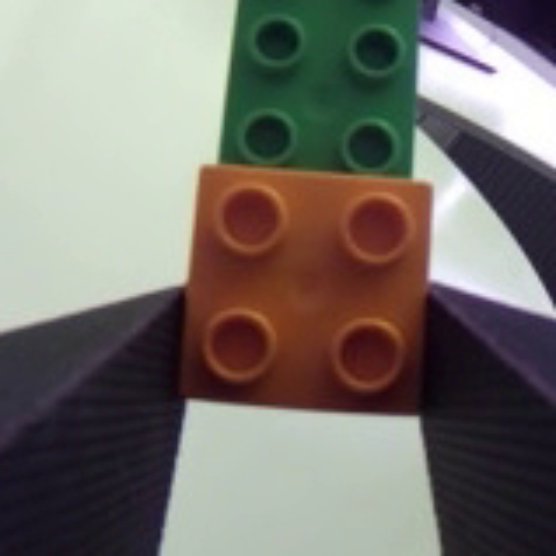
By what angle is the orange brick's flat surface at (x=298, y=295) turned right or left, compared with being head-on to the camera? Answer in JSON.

{"direction": "right", "degrees": 2}

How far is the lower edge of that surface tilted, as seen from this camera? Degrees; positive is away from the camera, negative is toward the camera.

4

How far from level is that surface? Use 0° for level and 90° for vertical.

62°

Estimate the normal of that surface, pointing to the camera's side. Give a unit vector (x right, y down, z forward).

x=0.01, y=0.05, z=-1.00

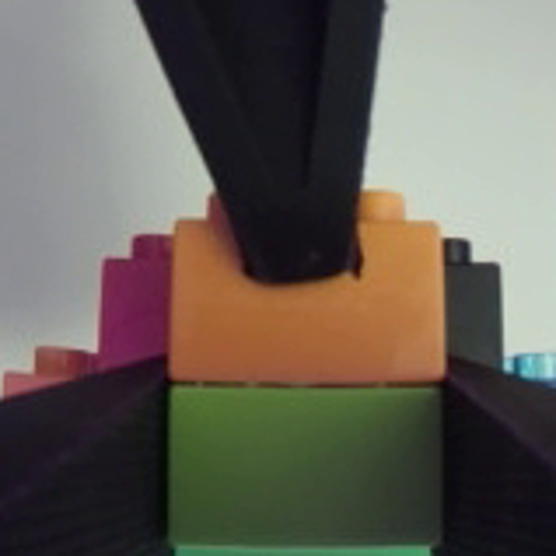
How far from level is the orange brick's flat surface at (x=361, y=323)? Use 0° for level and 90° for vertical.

35°

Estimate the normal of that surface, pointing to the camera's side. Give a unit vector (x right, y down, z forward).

x=-0.06, y=-0.16, z=-0.98

